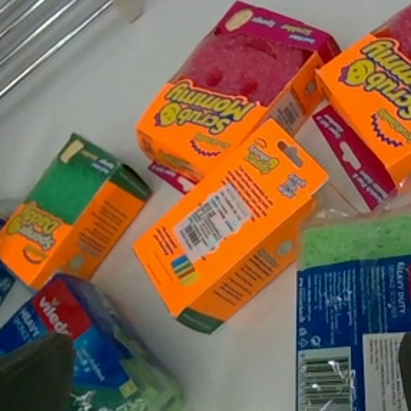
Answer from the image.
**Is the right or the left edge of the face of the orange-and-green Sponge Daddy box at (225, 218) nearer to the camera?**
Right

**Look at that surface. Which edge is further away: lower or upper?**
Upper

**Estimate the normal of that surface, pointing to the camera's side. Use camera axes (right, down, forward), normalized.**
(-0.48, -0.43, -0.77)

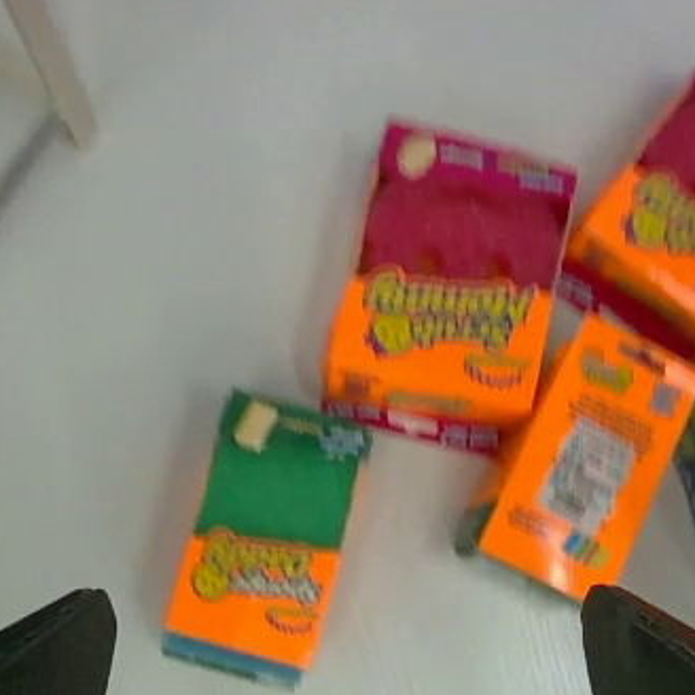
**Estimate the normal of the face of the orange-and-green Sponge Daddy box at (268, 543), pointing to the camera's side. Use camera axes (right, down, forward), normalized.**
(0.13, -0.29, -0.95)

